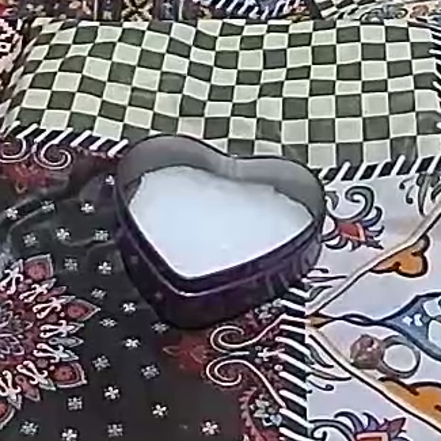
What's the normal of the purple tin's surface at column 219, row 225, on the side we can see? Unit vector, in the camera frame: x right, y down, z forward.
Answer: x=0.04, y=-0.71, z=-0.70
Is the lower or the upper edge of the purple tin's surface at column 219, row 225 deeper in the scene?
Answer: upper
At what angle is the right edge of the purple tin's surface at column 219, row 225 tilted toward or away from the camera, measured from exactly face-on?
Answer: 3° away
